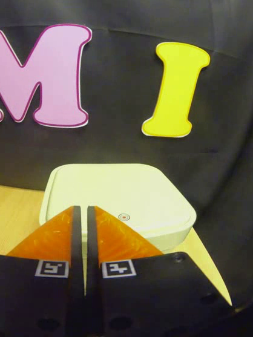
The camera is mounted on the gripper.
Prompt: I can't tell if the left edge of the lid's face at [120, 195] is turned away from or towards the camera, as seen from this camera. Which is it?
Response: Towards.

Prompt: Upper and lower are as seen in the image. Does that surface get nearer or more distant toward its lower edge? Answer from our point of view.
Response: Nearer.

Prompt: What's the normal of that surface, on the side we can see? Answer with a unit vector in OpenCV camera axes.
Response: x=0.10, y=-0.89, z=-0.45

